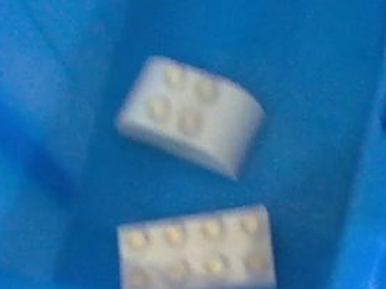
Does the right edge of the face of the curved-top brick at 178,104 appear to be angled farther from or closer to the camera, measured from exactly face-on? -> Closer
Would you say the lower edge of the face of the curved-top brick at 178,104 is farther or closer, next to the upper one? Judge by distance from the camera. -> Closer
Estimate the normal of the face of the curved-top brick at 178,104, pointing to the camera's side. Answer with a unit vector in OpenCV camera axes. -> [-0.18, -0.43, -0.88]
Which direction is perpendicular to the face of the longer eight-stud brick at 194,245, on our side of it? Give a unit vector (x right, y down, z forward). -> [-0.18, -0.48, -0.86]
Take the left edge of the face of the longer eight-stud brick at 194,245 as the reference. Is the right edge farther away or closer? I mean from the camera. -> Closer
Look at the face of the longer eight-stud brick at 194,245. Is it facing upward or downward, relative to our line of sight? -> Up
